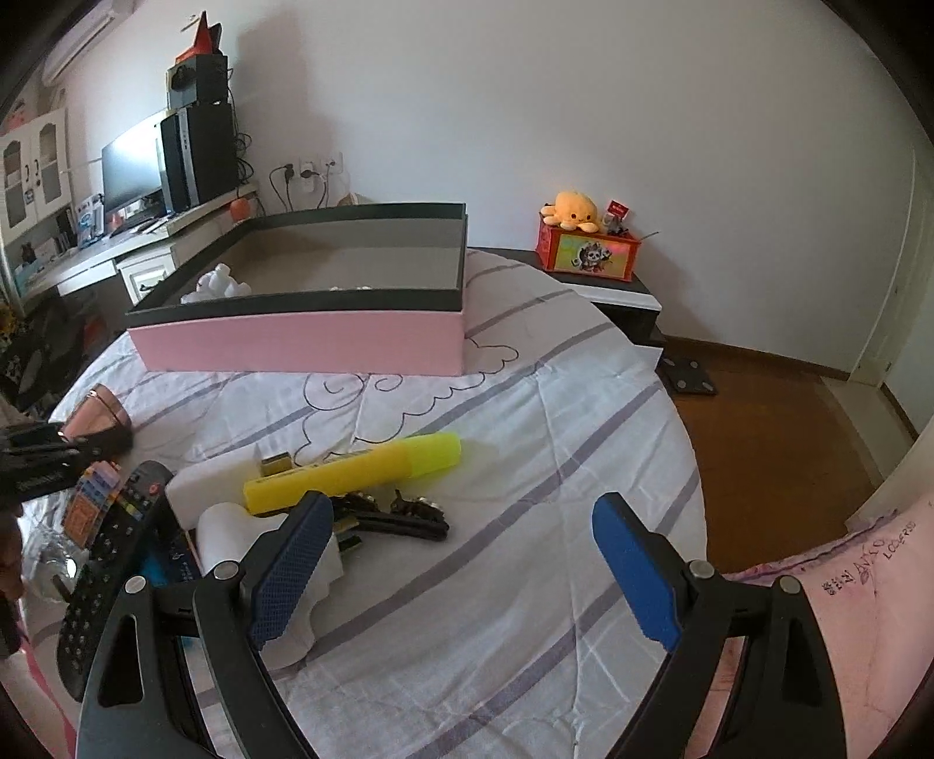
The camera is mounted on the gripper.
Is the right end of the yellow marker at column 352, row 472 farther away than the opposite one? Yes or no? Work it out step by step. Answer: Ends: right column 460, row 444; left column 243, row 498
Axis, left to right (right, down, forward): x=0.82, y=-0.13, z=0.56
Result: yes
